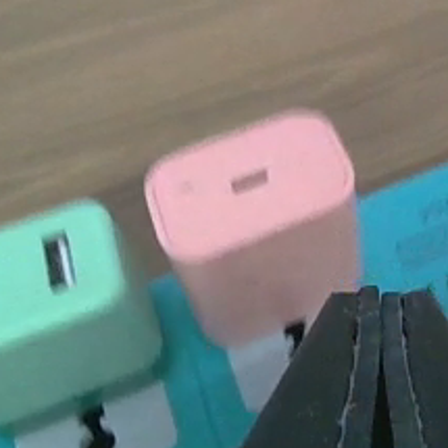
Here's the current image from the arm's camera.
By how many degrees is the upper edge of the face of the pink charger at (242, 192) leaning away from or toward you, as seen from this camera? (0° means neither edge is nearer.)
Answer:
32° away from me
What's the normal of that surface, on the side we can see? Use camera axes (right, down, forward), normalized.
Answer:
[-0.18, -0.50, -0.85]
